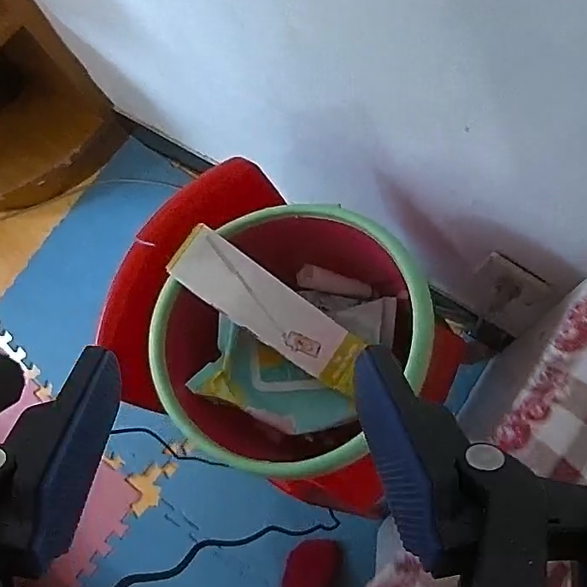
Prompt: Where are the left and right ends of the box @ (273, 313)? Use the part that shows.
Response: (183, 242) and (364, 382)

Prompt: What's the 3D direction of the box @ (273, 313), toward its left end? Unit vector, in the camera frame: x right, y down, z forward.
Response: (-0.76, -0.60, -0.26)

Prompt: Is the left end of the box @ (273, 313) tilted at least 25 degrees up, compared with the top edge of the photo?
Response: Yes

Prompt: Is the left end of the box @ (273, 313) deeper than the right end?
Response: No

